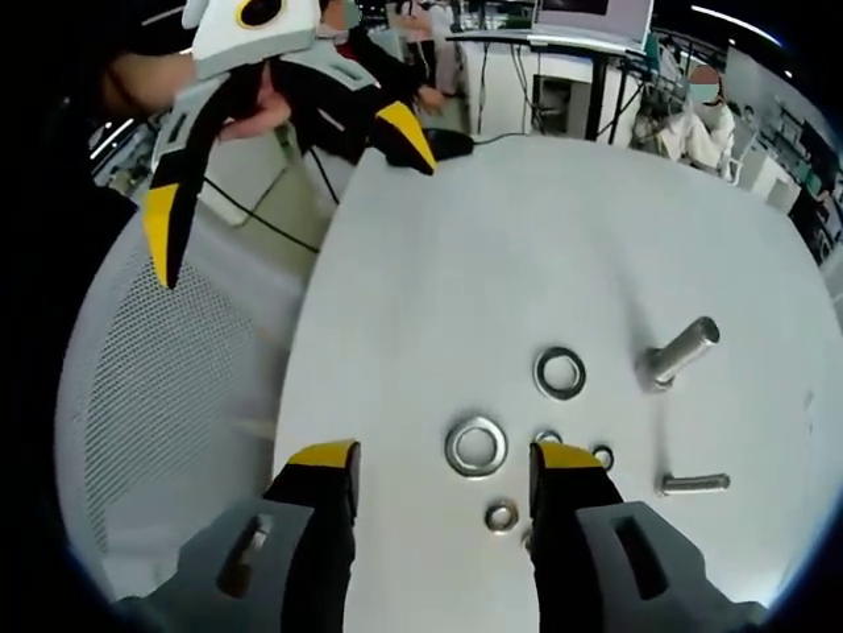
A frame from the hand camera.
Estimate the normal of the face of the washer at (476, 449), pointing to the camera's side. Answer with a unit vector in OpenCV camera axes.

x=-0.15, y=-0.51, z=-0.85

